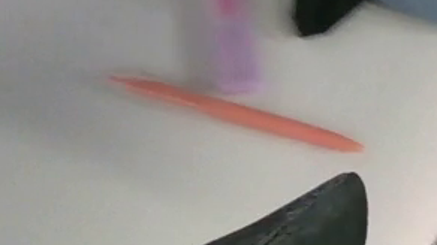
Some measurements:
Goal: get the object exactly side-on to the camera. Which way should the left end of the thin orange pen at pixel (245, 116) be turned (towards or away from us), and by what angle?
Turn it towards us by 4 degrees.
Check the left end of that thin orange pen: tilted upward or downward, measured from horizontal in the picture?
Upward.
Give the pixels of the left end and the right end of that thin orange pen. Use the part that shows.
(109, 77) and (362, 149)
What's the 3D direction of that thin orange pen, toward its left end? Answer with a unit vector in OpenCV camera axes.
x=-0.95, y=-0.30, z=0.10
